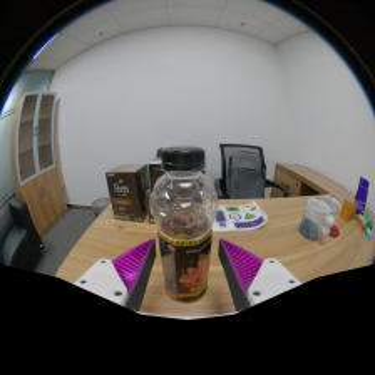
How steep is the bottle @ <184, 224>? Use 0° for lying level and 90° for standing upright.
81 degrees
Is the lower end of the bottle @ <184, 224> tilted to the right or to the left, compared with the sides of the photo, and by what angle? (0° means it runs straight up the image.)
1 degree right
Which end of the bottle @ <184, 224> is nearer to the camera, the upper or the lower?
upper
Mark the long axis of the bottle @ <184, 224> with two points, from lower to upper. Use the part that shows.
<186, 300> and <184, 146>
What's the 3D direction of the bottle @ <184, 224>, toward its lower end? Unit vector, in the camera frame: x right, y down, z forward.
[0.00, 0.97, 0.23]
